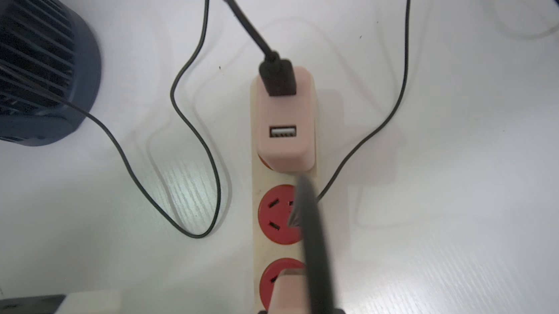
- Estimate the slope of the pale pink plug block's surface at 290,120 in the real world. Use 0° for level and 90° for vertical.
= 2 degrees
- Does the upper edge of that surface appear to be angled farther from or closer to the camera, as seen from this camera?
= Farther
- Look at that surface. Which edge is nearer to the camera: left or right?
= Right
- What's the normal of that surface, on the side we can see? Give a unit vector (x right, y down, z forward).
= (-0.21, -0.23, -0.95)
